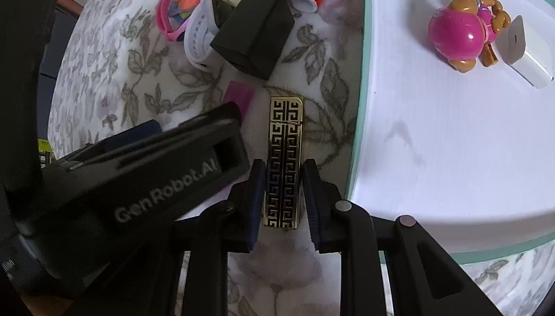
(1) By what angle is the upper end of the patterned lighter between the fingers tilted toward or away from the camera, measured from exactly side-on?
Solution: toward the camera by 4 degrees
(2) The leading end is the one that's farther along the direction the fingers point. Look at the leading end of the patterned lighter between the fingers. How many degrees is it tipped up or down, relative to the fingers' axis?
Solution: up by 65 degrees
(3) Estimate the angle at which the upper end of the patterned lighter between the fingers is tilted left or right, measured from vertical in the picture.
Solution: right by 4 degrees
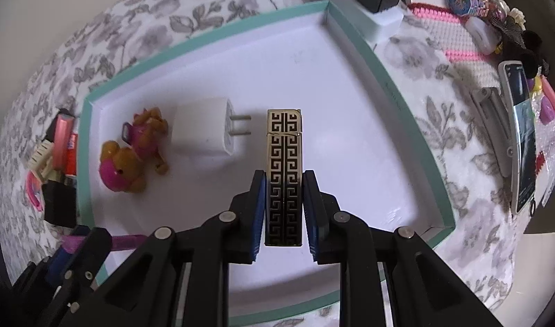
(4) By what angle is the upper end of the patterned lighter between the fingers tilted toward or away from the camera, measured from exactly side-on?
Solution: away from the camera by 2 degrees
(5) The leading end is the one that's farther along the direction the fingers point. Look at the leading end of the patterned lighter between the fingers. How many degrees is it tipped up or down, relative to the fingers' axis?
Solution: up by 58 degrees
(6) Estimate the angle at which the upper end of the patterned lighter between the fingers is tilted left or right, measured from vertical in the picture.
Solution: 0 degrees
